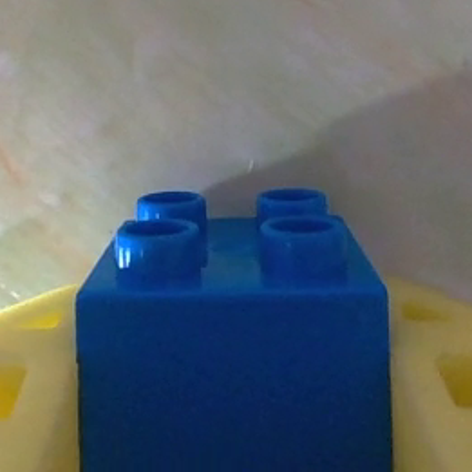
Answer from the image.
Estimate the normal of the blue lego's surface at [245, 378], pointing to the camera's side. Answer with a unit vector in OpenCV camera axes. [-0.01, 0.27, -0.96]
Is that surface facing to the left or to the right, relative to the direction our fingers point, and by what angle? 1° to the left
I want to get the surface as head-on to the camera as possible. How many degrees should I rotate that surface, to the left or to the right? 0°
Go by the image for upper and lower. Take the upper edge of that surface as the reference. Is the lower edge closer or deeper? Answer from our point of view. deeper
